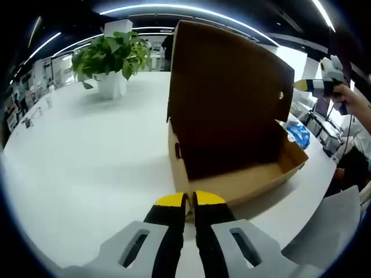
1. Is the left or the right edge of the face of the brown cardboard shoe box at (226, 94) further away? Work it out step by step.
Normal (right, down, forward): [0.21, 0.56, -0.80]
Result: Right.
